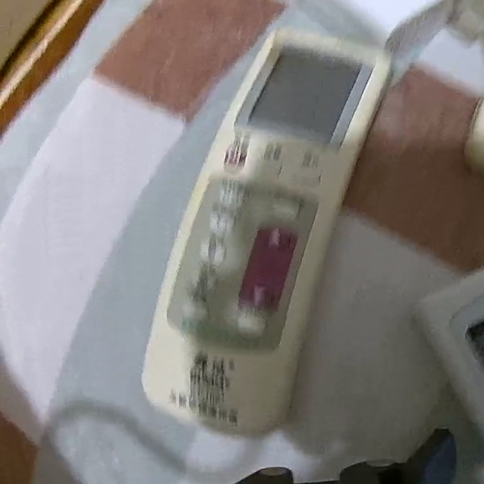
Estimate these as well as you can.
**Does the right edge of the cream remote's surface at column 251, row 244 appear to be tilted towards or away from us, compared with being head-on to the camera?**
Towards us

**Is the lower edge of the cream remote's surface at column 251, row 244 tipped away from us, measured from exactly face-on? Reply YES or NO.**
NO

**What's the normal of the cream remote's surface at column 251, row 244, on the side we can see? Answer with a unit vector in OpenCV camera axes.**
[-0.17, -0.24, -0.96]

